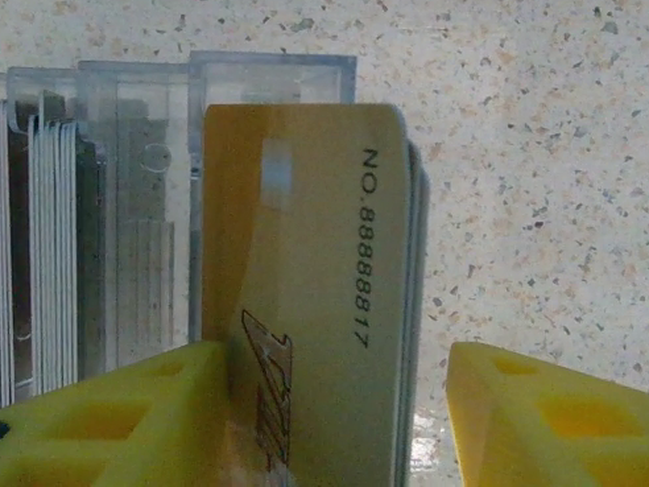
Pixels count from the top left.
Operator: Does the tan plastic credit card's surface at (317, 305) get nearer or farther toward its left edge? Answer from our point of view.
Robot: Farther.
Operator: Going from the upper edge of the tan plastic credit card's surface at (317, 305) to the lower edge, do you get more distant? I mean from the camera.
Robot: Yes.
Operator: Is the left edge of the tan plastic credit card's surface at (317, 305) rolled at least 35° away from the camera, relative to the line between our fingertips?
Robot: Yes.
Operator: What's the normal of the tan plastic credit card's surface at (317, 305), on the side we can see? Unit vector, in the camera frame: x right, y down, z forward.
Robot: (-0.71, 0.12, -0.69)
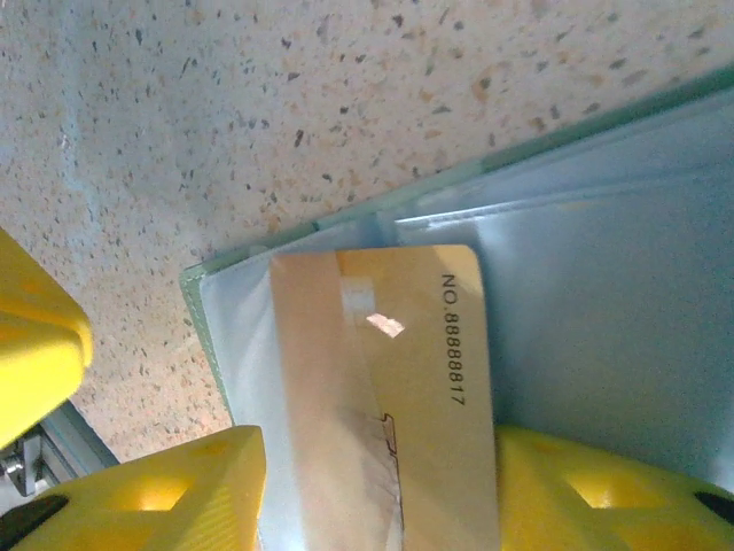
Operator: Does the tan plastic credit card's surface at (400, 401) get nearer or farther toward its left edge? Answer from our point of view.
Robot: Farther.
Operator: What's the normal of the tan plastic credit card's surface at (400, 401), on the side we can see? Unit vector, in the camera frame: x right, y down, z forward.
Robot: (-0.58, 0.17, -0.79)
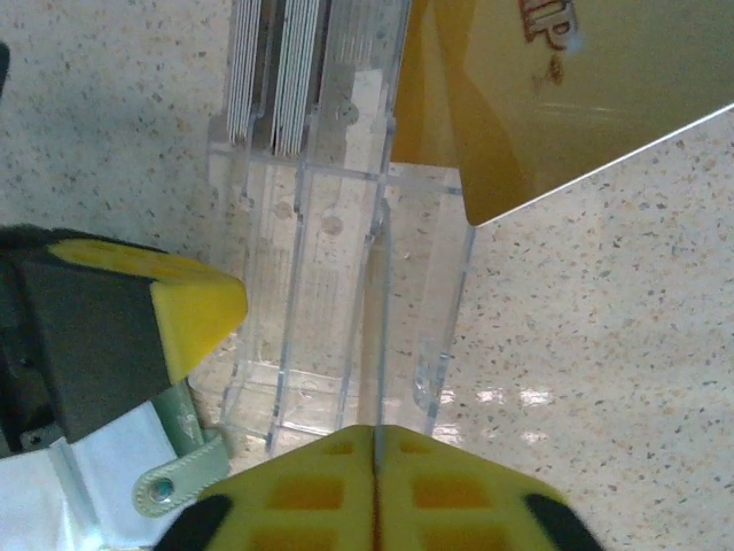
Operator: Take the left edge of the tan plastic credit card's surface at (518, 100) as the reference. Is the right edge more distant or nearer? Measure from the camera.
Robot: Nearer.
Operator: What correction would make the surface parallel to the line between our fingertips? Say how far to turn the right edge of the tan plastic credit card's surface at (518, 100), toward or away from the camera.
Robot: Turn it 58° away from the camera.
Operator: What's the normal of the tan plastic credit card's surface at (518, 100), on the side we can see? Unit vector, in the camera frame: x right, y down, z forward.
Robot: (-0.86, 0.01, -0.51)
